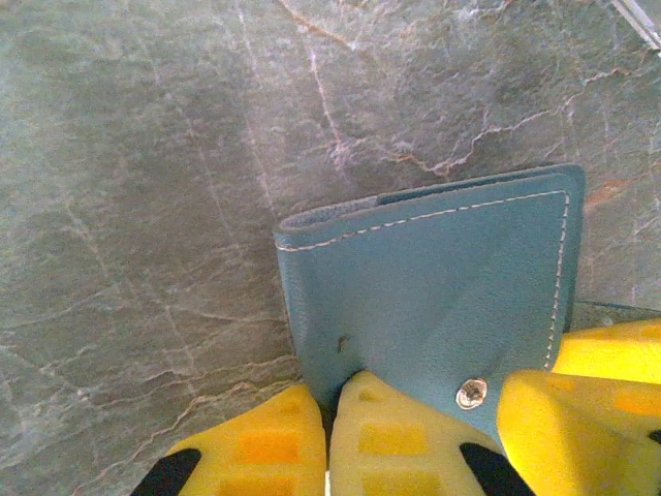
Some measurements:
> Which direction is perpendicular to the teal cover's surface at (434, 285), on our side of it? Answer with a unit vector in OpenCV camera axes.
(0.39, 0.27, -0.88)
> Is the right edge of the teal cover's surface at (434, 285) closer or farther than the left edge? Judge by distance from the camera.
Farther
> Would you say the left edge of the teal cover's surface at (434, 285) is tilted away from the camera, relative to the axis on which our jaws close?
No
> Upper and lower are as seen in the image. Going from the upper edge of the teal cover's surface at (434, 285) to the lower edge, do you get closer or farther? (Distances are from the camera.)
Farther
